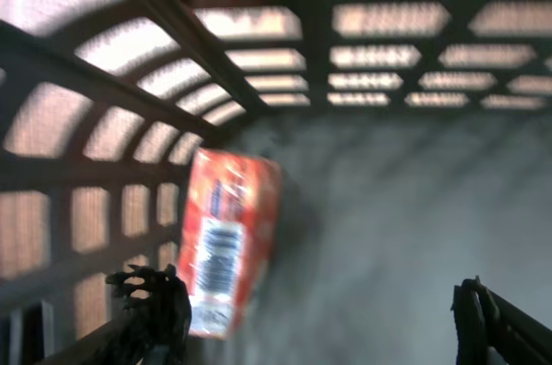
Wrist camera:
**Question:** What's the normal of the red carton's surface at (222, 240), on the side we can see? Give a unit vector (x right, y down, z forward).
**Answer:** (-0.04, 0.06, -1.00)

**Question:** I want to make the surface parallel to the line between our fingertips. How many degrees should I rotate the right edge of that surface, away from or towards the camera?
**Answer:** turn it towards the camera by 6 deg

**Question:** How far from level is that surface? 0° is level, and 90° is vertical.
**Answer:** 6 deg

